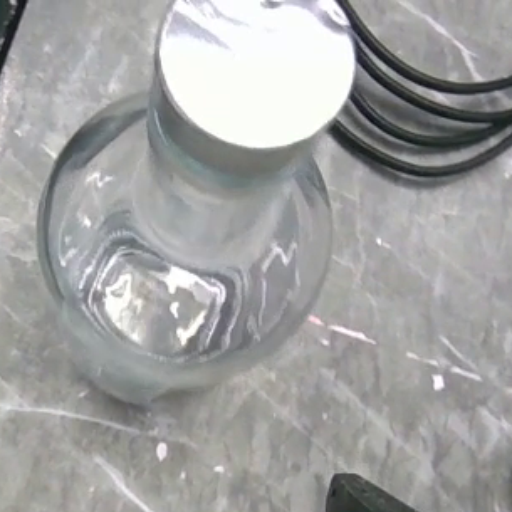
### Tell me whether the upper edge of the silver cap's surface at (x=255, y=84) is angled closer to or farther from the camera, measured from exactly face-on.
farther from the camera

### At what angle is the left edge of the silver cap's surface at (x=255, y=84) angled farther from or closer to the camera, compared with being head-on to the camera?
11° closer to the camera

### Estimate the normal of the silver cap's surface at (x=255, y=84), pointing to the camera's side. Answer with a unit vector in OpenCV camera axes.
(0.18, -0.23, -0.96)

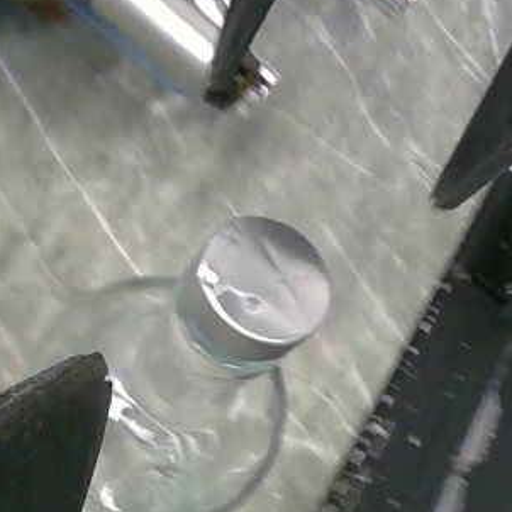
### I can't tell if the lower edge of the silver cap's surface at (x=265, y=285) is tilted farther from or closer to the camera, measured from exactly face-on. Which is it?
closer to the camera

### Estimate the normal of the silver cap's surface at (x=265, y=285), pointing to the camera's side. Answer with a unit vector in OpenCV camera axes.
(0.36, -0.40, -0.84)

